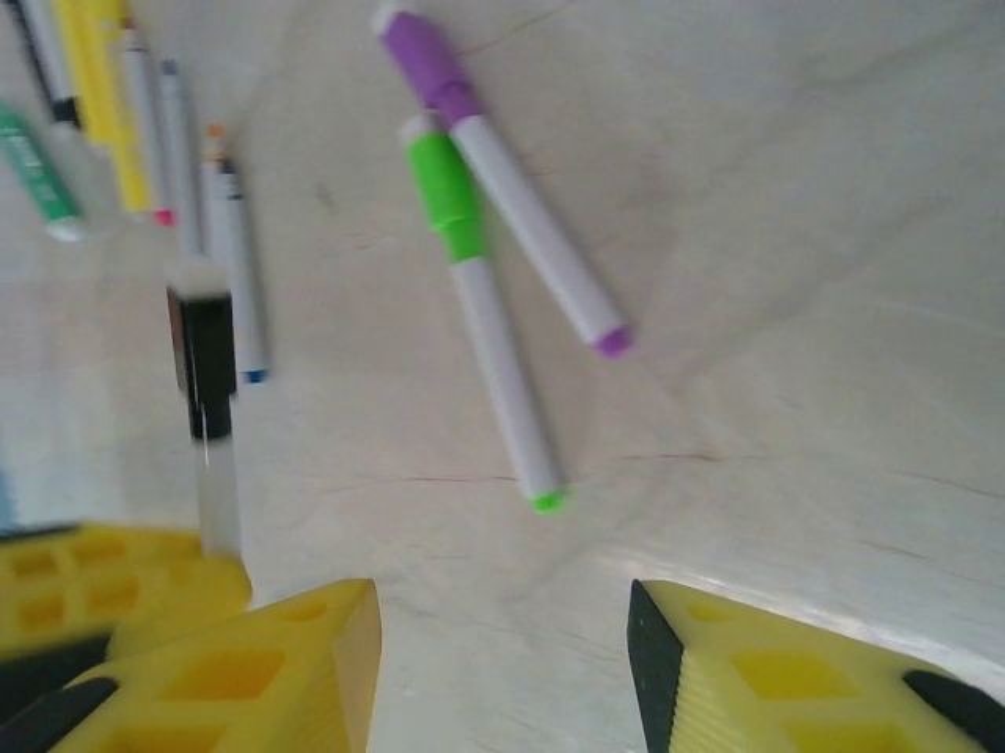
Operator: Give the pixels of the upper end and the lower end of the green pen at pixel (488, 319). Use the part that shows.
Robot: (423, 114) and (548, 514)
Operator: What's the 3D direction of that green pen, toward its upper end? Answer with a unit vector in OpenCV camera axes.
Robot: (-0.30, -0.94, -0.15)
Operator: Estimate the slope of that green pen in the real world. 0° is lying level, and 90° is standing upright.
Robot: 6°
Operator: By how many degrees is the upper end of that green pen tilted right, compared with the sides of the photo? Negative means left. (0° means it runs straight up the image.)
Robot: -17
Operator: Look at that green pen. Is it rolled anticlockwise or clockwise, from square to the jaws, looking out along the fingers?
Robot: anticlockwise
